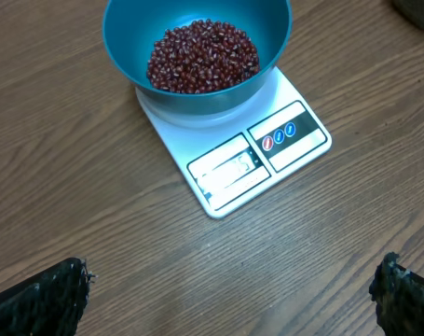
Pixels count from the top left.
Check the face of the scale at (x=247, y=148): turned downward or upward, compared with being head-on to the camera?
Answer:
Upward.
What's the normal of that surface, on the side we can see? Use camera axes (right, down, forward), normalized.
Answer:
(-0.04, -0.27, -0.96)
